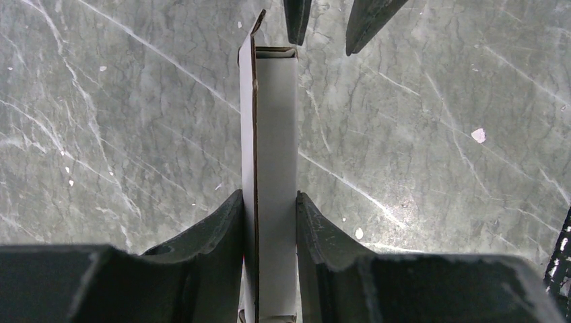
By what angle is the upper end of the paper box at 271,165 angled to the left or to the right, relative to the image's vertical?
0°

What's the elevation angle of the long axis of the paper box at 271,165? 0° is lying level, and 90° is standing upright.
5°

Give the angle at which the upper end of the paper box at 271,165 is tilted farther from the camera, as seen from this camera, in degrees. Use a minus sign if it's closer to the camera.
-3

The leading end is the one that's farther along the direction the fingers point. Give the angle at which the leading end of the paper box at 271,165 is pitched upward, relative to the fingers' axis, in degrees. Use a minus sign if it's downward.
41

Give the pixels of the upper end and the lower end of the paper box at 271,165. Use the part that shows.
270,10 and 272,322

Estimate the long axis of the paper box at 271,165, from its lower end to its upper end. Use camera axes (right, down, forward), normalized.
x=-0.01, y=-1.00, z=-0.03

